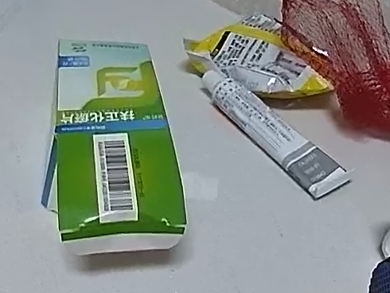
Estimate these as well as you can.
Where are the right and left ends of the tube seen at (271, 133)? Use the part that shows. (338, 193) and (202, 75)
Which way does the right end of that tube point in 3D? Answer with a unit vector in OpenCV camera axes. (0.64, 0.62, -0.46)
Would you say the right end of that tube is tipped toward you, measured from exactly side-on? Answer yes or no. Yes.
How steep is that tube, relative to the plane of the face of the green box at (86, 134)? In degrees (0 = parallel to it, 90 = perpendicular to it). 2°.
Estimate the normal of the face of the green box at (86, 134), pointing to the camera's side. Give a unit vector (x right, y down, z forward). (0.13, -0.72, -0.68)
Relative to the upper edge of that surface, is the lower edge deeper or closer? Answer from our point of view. Closer.
